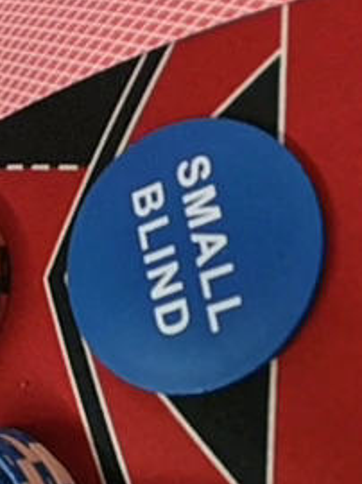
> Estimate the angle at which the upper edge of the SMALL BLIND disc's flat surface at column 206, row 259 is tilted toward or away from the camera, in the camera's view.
Away by 13°.
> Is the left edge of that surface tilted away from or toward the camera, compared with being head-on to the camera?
Away.
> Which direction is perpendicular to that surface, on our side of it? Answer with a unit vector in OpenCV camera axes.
x=-0.43, y=-0.23, z=-0.87
